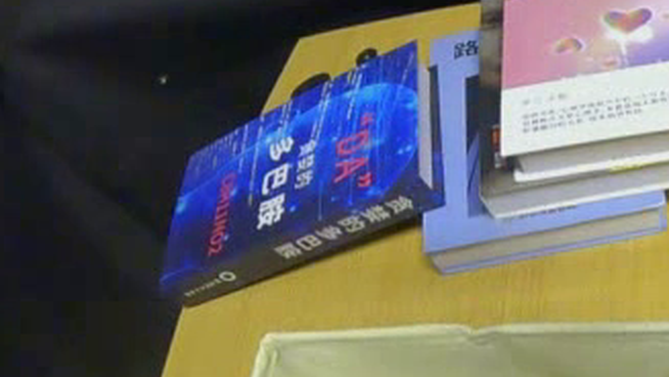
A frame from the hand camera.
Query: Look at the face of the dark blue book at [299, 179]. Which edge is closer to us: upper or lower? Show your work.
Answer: Normal (right, down, forward): (-0.61, -0.49, -0.63)
Result: Lower.
